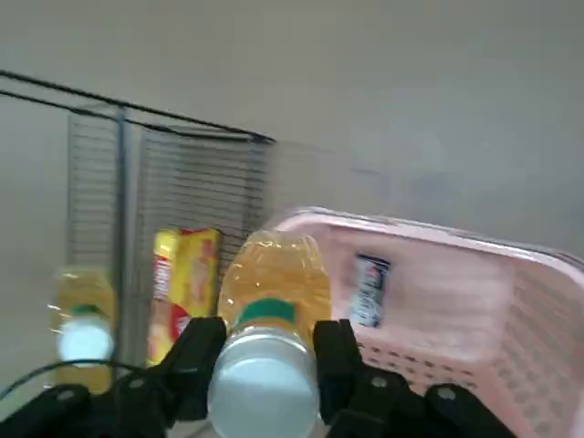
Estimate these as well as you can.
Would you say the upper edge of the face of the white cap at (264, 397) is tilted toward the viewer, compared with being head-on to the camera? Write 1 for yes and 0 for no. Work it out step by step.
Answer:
Normal (right, down, forward): [-0.05, 0.16, -0.99]
Result: 1
